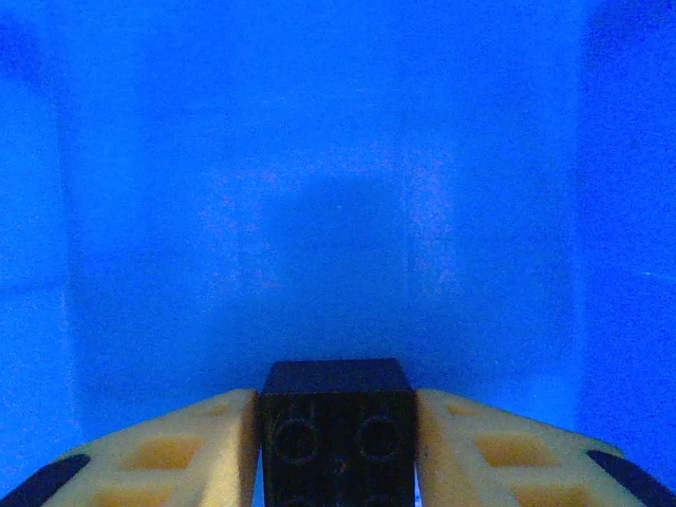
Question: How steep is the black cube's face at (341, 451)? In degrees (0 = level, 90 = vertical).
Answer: 10 degrees

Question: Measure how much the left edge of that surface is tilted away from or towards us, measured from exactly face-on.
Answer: towards by 3 degrees

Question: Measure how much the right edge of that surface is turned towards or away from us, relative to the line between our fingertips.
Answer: away by 2 degrees

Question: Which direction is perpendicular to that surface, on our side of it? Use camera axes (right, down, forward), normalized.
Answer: (0.05, -0.07, -1.00)

